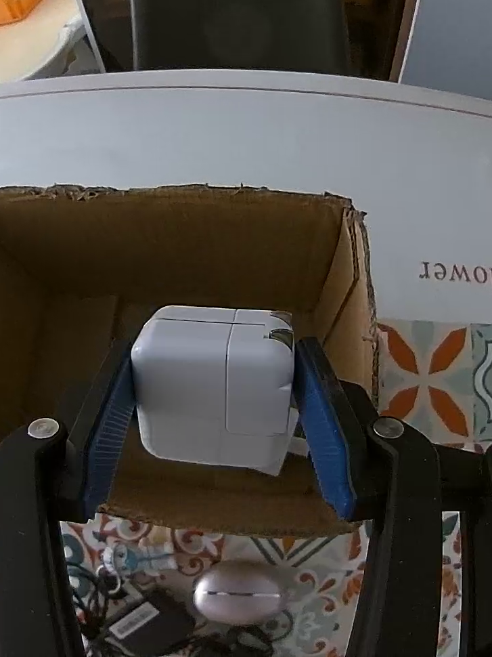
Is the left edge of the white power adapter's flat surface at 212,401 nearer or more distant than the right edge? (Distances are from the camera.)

More distant

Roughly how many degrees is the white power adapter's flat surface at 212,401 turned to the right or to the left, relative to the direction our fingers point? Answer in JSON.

{"direction": "left", "degrees": 9}

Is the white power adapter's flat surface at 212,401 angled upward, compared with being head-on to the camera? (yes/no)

No

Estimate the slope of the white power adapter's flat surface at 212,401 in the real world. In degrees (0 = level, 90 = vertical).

34 degrees

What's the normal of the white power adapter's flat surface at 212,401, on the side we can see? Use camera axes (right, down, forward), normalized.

[-0.08, 0.28, -0.96]

